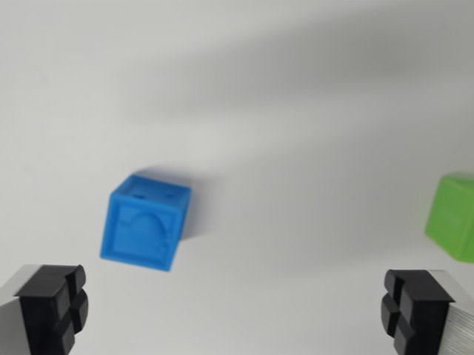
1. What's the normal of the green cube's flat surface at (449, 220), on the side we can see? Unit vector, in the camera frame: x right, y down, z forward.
[-0.99, -0.16, -0.06]
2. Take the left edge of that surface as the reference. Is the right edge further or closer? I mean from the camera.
closer
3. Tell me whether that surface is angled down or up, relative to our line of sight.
up
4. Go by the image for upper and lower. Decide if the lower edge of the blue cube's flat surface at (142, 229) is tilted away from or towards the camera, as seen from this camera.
away
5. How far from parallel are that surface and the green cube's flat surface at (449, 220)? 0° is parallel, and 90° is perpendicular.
89°
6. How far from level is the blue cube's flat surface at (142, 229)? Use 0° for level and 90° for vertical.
6°
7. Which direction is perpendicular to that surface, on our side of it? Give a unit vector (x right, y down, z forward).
[-0.02, 0.37, -0.93]
